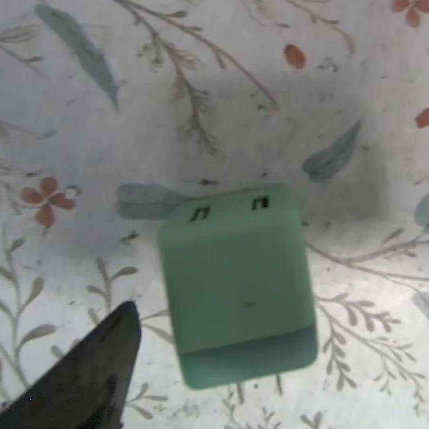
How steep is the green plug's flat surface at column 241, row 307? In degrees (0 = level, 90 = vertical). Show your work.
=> Normal (right, down, forward): [-0.15, 0.31, -0.94]
Up: [-0.12, 0.39, -0.91]
Result: 5°
